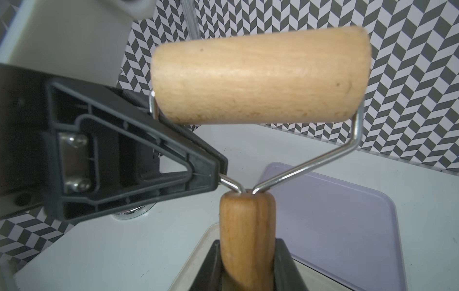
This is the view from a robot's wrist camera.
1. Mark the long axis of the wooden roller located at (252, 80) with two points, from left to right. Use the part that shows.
(153, 87) and (369, 72)
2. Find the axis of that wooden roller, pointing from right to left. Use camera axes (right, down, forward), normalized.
[-0.98, 0.00, 0.19]
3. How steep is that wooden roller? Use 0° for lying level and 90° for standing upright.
1 deg.
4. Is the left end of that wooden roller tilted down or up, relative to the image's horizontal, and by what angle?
4 deg down.
